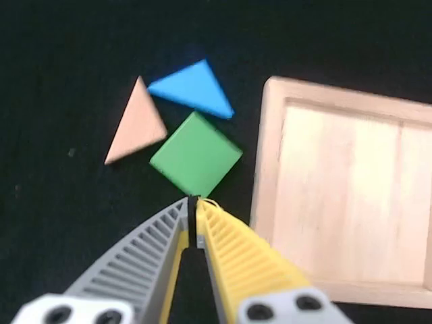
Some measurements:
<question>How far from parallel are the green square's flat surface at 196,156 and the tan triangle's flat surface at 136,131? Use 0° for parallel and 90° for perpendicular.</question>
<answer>3°</answer>
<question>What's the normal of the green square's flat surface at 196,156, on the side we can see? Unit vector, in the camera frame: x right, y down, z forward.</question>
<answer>[0.16, -0.01, -0.99]</answer>
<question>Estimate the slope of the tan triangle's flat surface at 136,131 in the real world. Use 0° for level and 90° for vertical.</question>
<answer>5°</answer>
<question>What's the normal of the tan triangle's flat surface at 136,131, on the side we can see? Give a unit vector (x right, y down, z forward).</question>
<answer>[0.18, 0.04, -0.98]</answer>
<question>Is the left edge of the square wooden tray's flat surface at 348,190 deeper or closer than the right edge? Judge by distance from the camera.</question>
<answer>closer</answer>
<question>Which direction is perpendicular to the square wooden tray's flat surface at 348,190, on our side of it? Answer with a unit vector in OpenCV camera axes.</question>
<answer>[0.14, -0.02, -0.99]</answer>
